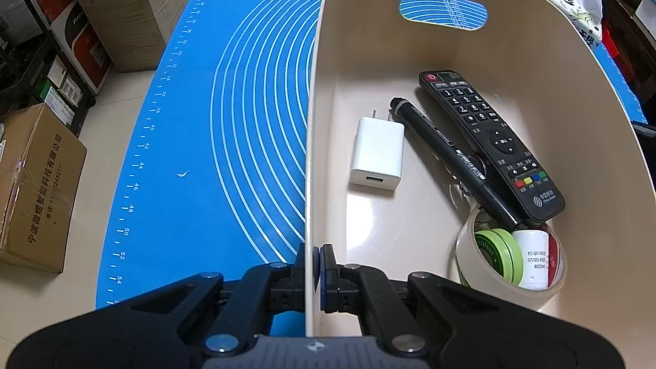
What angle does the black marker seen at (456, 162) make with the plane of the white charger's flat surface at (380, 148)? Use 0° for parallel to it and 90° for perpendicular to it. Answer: 10°
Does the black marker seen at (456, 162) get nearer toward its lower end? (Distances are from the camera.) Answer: Yes
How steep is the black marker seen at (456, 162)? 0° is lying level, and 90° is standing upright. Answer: 9°
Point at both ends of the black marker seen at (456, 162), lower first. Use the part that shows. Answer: (515, 229) and (393, 98)
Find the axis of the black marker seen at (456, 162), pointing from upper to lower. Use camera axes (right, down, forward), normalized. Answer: (0.50, 0.71, -0.49)
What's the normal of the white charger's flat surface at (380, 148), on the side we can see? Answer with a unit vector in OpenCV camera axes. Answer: (0.03, -0.40, -0.91)
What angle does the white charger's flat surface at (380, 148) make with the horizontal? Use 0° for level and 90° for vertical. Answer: 1°
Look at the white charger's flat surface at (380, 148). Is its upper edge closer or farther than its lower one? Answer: Farther
